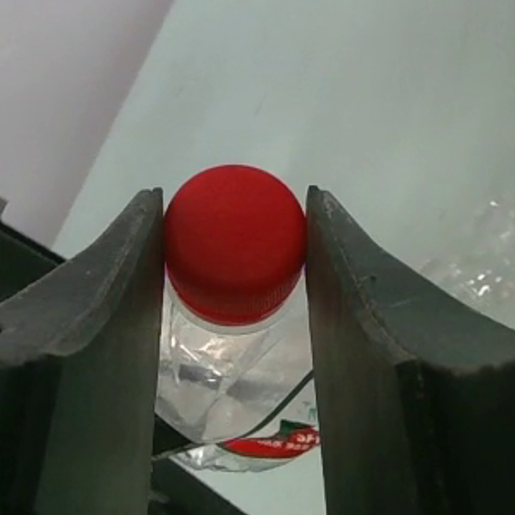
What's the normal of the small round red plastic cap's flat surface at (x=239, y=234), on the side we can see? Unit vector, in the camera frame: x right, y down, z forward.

x=0.05, y=-0.23, z=-0.97

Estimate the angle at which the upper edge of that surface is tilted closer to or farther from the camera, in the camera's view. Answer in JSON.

{"direction": "farther", "degrees": 15}

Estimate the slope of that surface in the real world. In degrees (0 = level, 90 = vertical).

44 degrees

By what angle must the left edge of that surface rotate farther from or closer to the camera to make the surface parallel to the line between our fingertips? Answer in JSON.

{"turn": "farther", "degrees": 2}

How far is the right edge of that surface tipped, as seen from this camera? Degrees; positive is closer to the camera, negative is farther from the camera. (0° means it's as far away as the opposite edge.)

-2

